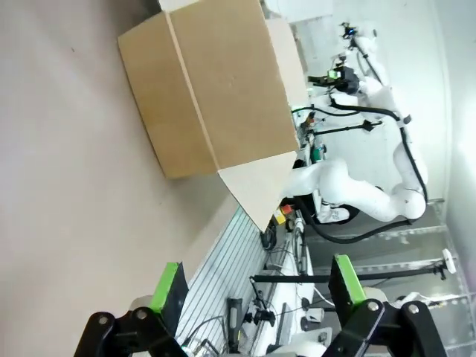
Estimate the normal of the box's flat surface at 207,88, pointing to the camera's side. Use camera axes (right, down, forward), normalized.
[-0.20, 0.43, -0.88]

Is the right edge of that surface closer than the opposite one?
yes

